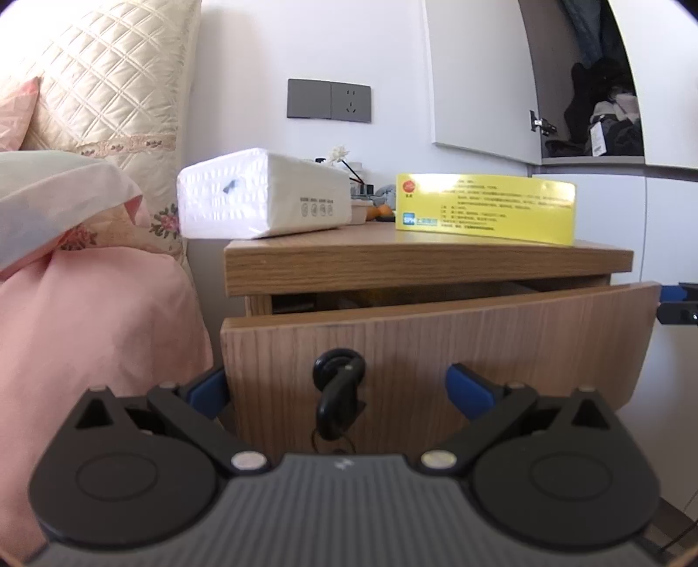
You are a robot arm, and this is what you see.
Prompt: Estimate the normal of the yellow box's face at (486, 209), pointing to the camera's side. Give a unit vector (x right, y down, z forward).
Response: [-0.50, 0.20, -0.84]

